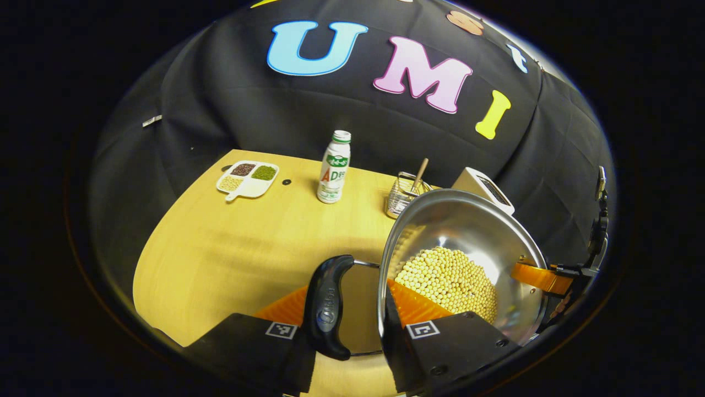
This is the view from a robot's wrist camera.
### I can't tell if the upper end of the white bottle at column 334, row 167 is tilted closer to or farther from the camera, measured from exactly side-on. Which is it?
Closer.

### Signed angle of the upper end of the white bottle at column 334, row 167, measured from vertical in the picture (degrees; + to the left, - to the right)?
-12

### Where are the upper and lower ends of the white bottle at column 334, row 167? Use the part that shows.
column 343, row 130 and column 327, row 203

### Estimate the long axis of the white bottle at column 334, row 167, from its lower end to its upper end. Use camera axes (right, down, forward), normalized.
(0.21, -0.81, -0.54)

